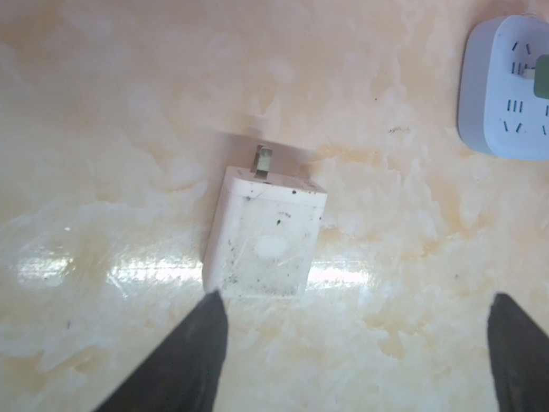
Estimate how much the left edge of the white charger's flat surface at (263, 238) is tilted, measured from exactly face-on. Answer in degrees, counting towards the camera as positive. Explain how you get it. Normal (right, down, forward): [0.24, 0.30, -0.92]
Result: 13
